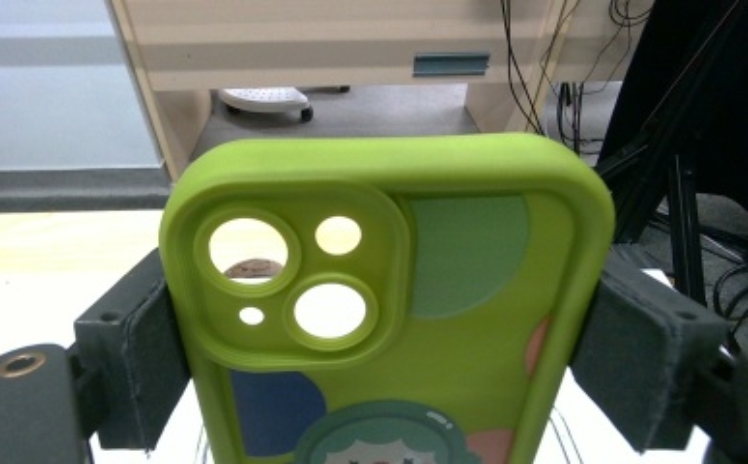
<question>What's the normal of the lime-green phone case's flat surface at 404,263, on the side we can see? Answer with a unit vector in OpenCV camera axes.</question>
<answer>[0.10, 0.42, -0.90]</answer>
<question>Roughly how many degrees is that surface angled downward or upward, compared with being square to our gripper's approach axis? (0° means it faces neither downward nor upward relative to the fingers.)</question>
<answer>7° downward</answer>
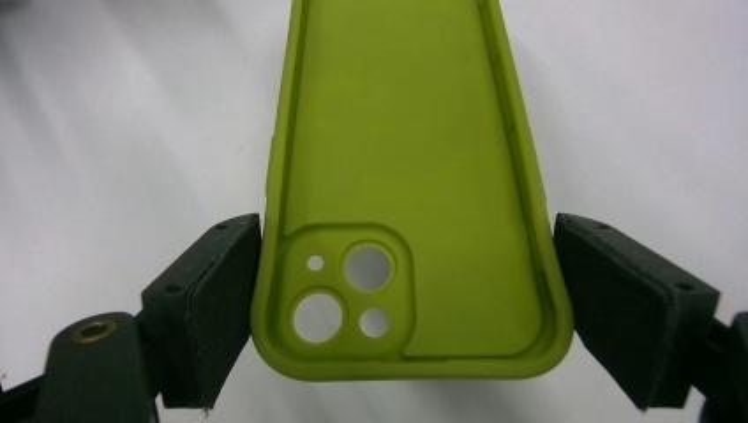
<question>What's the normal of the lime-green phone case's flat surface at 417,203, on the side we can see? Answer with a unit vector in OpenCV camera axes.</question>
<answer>[0.02, -0.40, -0.91]</answer>
